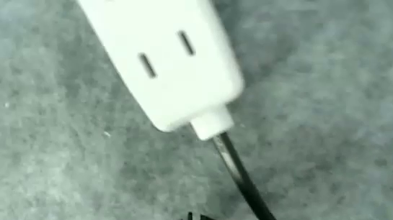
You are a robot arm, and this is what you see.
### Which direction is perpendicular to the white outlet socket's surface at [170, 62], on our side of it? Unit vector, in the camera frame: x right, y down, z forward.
(-0.19, 0.17, -0.97)

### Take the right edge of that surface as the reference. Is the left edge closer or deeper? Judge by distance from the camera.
deeper

